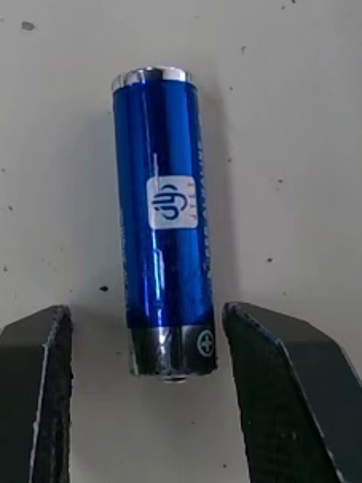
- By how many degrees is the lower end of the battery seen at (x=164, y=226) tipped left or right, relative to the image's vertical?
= Right by 5°
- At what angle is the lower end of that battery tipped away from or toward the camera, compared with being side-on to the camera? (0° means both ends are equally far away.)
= Toward the camera by 6°
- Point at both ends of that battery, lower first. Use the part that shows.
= (x=177, y=380) and (x=149, y=67)
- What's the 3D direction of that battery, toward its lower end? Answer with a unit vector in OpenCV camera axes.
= (0.09, 0.99, -0.08)
